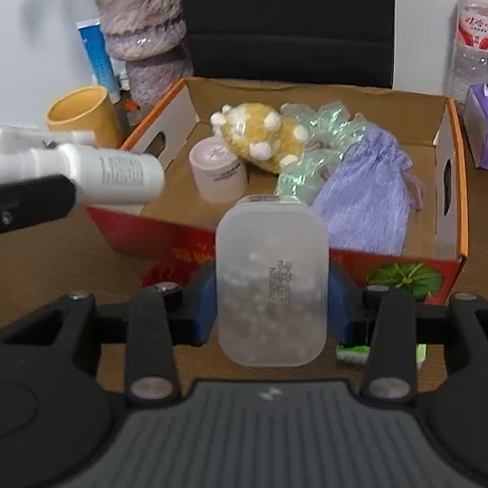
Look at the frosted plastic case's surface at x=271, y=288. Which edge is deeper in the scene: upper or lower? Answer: lower
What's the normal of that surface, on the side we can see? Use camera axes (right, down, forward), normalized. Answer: [-0.07, 0.11, -0.99]
